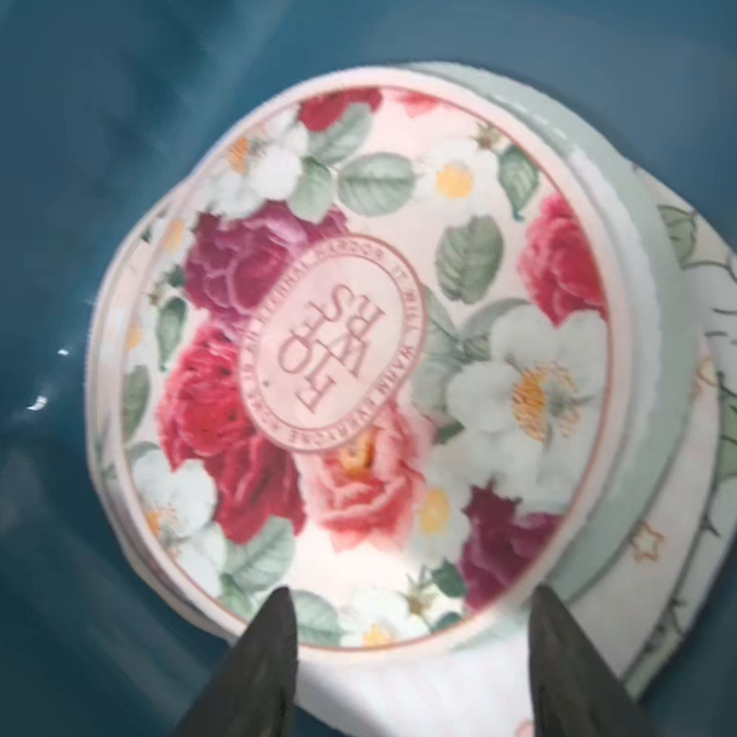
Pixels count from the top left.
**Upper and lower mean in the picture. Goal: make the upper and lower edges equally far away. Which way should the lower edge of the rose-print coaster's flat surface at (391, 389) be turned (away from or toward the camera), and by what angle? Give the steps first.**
Normal (right, down, forward): [-0.36, -0.13, -0.92]
Result: turn it away from the camera by 5°

